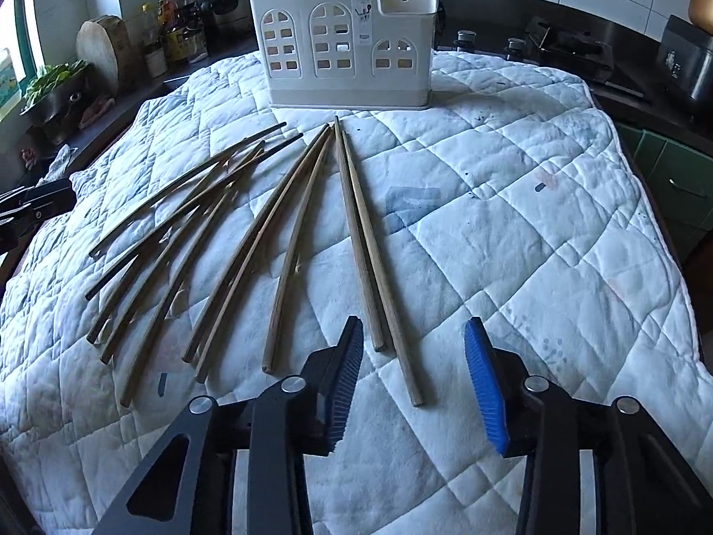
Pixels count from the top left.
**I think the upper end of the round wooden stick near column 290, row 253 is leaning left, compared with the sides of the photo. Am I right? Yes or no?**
no

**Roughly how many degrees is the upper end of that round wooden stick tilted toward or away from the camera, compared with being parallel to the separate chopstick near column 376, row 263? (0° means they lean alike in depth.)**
toward by 5 degrees

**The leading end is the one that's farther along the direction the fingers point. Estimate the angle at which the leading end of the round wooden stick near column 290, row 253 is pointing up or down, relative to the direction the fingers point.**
up by 37 degrees

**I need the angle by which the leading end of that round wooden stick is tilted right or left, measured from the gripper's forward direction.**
left by 1 degree

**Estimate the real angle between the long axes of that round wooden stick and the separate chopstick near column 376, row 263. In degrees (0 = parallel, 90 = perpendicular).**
16 degrees

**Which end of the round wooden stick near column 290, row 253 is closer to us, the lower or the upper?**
lower

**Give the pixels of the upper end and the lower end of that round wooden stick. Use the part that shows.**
column 327, row 136 and column 265, row 372

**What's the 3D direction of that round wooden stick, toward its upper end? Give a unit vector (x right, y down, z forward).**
x=0.09, y=-0.82, z=0.56

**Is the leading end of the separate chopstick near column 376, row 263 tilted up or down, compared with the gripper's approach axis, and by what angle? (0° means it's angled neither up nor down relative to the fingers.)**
up by 37 degrees

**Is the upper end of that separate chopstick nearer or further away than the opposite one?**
further away

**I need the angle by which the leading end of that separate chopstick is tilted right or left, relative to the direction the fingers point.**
left by 20 degrees

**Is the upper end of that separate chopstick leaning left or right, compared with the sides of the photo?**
left

